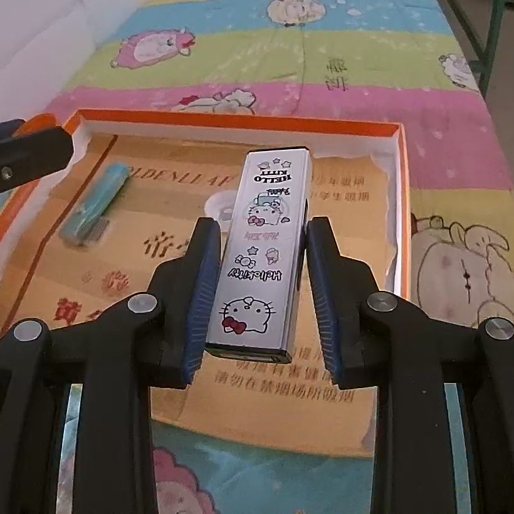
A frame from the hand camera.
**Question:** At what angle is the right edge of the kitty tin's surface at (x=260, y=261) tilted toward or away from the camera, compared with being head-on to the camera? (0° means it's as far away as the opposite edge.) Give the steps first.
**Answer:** Normal (right, down, forward): x=-0.20, y=-0.48, z=-0.85
Result: toward the camera by 13°

